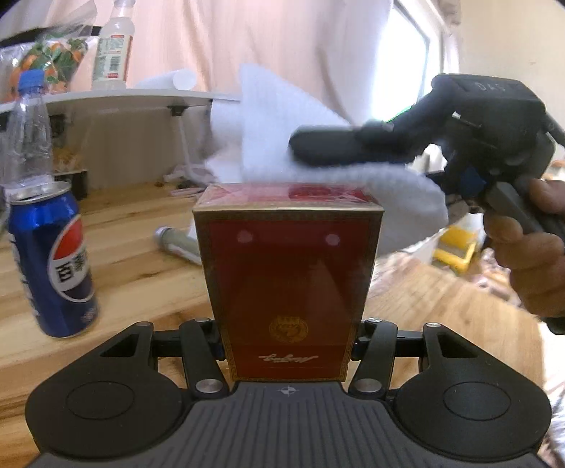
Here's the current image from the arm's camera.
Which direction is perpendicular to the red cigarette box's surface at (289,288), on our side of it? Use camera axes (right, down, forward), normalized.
x=-0.05, y=0.39, z=-0.92
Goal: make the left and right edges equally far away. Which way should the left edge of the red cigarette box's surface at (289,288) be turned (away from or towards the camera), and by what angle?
Turn it towards the camera by 1°.
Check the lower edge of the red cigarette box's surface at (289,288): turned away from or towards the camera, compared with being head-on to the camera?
Away.
